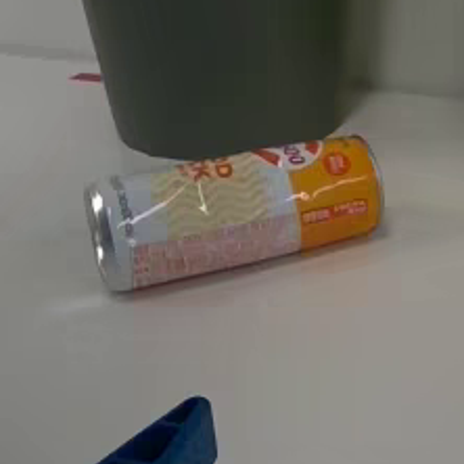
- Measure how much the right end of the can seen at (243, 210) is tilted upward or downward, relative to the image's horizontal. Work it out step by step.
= Ends: right (380, 180); left (93, 244)
Result: 12° upward
